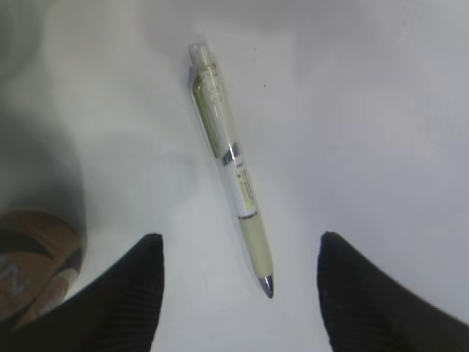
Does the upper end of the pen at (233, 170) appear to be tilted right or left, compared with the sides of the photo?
left
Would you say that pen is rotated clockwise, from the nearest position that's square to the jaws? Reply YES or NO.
NO
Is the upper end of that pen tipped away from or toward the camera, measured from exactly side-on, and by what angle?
toward by 13°
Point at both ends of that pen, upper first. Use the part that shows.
(191, 45) and (275, 296)
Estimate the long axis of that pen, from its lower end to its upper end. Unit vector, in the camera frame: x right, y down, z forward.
(-0.31, -0.93, -0.22)
